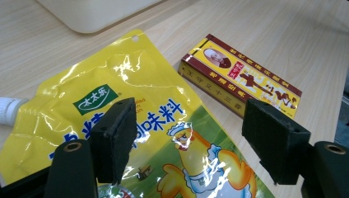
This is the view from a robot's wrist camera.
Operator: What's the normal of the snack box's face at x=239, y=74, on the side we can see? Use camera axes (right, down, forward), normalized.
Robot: [0.17, -0.52, -0.84]
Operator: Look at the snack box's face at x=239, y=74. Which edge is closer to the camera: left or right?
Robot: left
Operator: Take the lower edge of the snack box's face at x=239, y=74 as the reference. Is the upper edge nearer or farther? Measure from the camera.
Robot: farther
